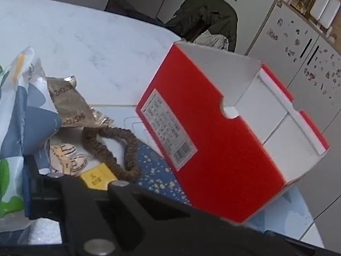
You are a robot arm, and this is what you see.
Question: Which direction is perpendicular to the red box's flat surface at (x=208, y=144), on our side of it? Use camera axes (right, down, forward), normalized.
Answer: (-0.65, 0.12, -0.75)

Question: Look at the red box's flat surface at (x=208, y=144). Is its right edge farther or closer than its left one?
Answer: closer

